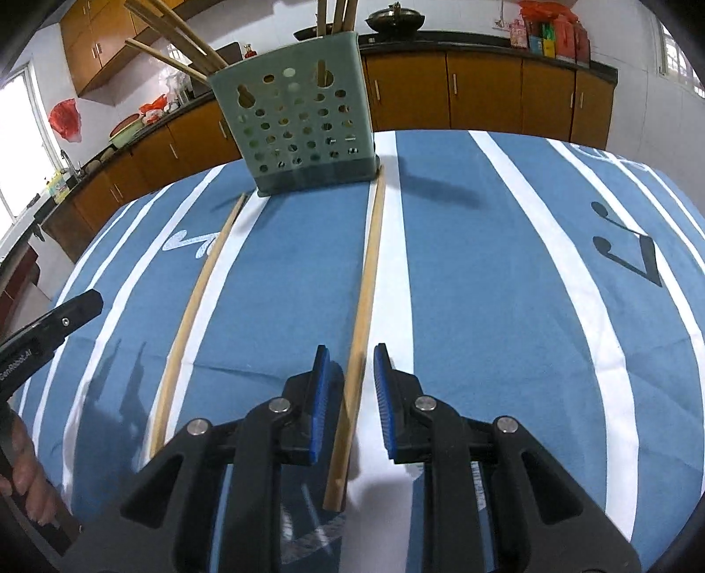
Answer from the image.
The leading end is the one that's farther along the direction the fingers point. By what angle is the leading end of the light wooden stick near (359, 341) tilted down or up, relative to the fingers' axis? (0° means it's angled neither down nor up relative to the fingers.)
Up by 37 deg
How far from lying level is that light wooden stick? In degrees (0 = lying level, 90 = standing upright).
0 deg
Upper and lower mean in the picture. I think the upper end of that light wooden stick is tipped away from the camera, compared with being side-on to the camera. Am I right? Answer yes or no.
Yes
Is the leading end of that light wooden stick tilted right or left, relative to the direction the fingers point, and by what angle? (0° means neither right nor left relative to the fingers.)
Right by 10 deg
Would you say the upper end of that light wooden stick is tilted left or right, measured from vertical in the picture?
Right
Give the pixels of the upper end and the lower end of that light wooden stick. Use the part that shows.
(382, 168) and (332, 511)
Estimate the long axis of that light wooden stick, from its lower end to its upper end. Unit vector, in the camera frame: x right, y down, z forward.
[0.14, -0.78, 0.62]
